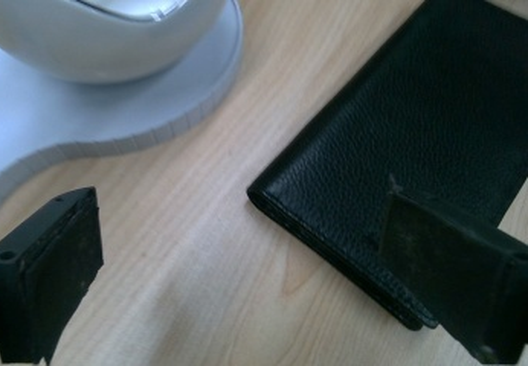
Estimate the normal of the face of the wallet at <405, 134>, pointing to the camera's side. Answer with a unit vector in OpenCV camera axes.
x=0.14, y=-0.42, z=-0.90
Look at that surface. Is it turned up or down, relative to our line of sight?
up
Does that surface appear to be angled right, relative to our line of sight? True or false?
true
